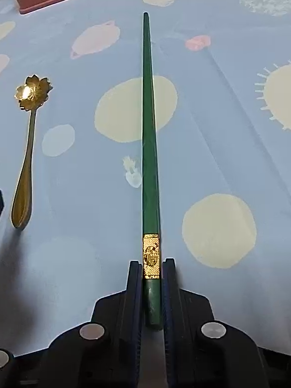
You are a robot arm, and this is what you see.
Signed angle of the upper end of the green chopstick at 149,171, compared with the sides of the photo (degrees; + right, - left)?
-1
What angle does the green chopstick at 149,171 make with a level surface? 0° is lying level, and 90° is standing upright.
1 deg
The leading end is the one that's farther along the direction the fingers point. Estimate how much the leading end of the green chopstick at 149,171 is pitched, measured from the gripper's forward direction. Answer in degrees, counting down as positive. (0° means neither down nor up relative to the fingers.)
-45
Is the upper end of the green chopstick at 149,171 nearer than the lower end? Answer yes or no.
No
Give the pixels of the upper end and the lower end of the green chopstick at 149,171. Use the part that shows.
146,12 and 153,330
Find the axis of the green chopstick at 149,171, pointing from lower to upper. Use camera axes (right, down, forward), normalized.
x=-0.01, y=-0.86, z=0.50
